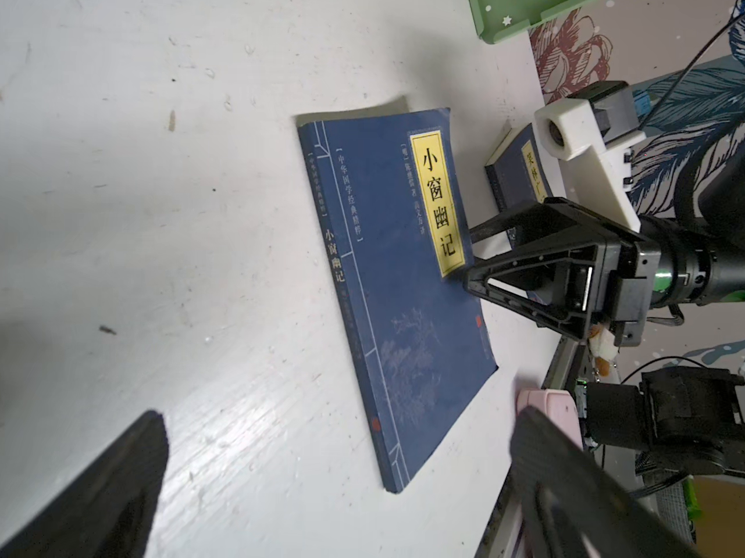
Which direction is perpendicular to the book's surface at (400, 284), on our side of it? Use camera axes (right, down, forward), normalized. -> x=0.74, y=-0.01, z=-0.67
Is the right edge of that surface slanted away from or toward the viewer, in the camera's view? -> away
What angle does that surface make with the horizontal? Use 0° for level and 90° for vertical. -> 6°
